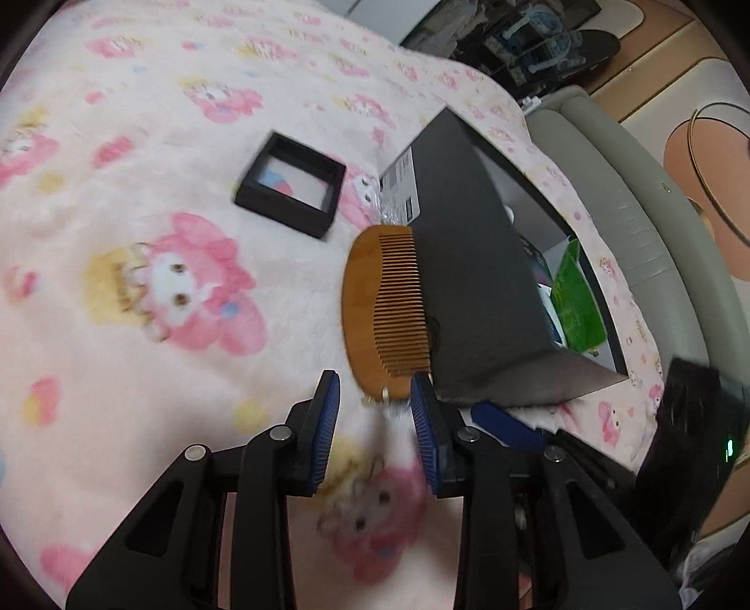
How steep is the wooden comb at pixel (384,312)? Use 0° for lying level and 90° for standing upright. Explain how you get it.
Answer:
Ends: upper (382,224); lower (385,400)
Axis, lower to upper (right, down, forward): x=0.00, y=-0.91, z=0.43
Up: x=0.56, y=-0.40, z=-0.72
Result: 3 degrees.
